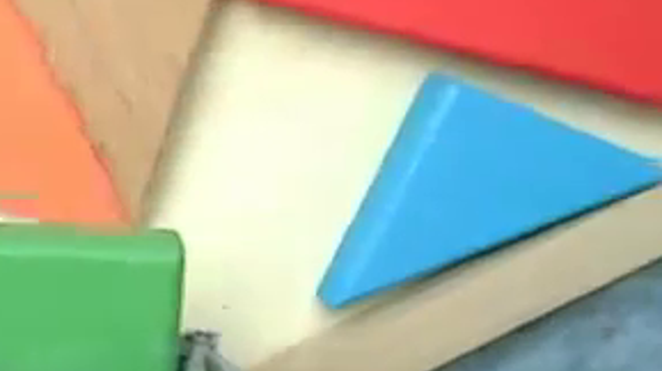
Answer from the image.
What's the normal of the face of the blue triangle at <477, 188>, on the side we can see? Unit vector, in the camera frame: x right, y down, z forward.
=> [0.28, 0.25, -0.93]
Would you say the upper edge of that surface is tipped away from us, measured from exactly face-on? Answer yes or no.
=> no
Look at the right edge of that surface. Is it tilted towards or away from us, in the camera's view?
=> away from us
